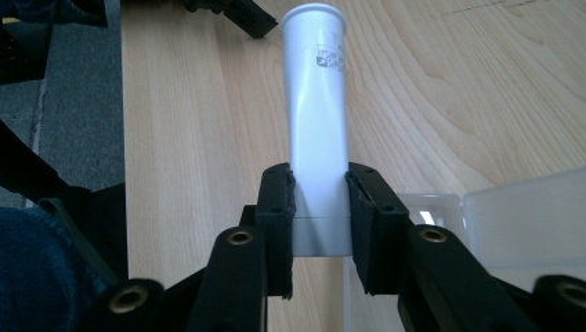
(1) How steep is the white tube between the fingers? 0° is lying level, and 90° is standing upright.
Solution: 20°
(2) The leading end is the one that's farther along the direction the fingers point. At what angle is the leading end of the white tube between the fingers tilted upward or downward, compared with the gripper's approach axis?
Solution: Up by 69°
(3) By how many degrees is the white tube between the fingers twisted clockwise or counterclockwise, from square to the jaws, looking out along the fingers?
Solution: CCW by 3°
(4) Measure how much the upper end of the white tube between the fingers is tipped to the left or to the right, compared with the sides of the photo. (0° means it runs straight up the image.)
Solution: Left by 3°
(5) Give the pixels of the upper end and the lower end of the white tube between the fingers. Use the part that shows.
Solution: x=312, y=4 and x=325, y=255
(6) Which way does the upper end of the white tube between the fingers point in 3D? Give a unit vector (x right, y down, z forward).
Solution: (-0.05, -1.00, 0.05)
